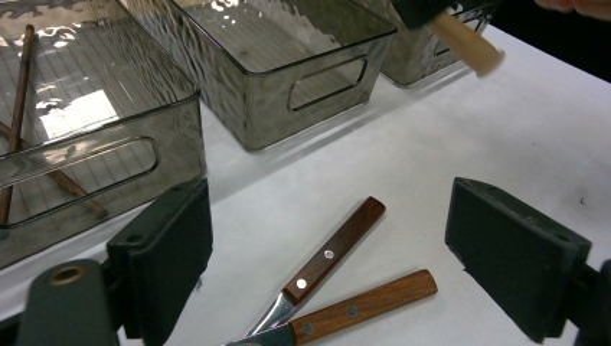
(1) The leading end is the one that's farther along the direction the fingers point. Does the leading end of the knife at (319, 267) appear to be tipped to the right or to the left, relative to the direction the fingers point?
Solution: To the right
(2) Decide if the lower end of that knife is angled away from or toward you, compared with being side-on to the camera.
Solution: Toward me
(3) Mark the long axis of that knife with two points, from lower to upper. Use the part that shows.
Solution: (252, 341) and (379, 201)
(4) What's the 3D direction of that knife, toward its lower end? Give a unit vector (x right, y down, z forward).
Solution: (-0.66, 0.56, -0.50)
